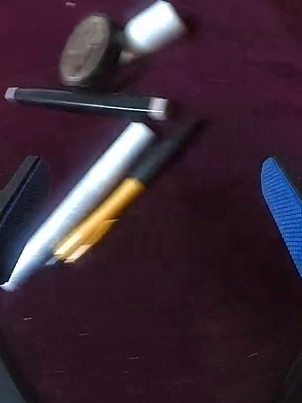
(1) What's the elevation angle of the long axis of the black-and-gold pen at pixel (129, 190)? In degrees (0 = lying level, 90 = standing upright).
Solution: 1°
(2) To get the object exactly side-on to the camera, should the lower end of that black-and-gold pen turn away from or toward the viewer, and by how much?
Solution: turn it toward the viewer by 7°
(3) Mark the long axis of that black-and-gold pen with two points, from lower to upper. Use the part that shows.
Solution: (60, 261) and (196, 115)
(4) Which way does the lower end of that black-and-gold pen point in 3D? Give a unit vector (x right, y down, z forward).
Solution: (-0.67, 0.74, 0.09)
